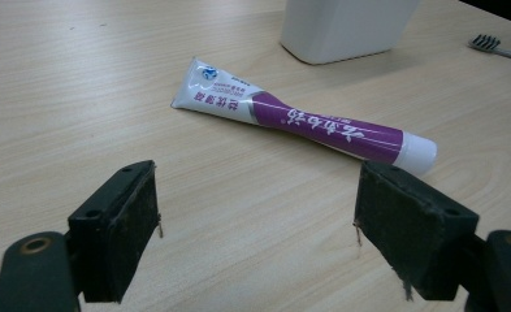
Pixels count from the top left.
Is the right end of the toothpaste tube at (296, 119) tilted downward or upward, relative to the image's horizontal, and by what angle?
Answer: Downward by 18 degrees.
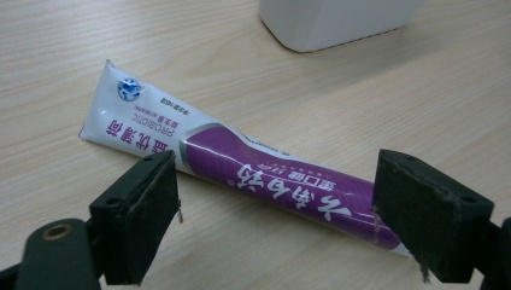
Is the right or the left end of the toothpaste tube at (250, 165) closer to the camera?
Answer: The right end.
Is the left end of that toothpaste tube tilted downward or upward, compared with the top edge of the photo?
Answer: Upward.
